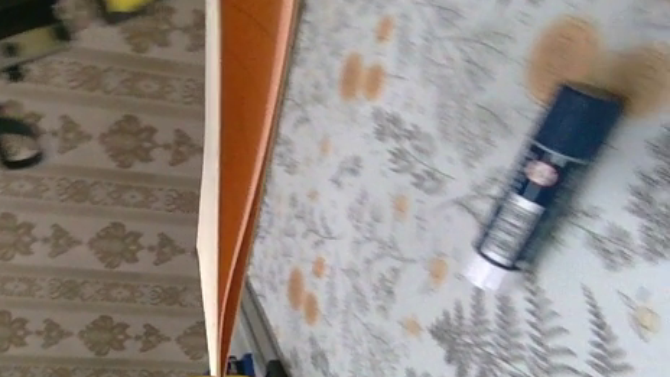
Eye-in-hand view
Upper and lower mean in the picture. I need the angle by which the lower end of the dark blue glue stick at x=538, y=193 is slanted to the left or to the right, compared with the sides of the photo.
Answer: 29° left.
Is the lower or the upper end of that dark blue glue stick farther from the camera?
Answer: Lower.
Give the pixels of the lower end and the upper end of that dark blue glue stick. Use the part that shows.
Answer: x=483, y=289 and x=597, y=88
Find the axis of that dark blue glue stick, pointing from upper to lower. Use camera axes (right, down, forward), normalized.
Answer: (-0.30, 0.85, 0.43)
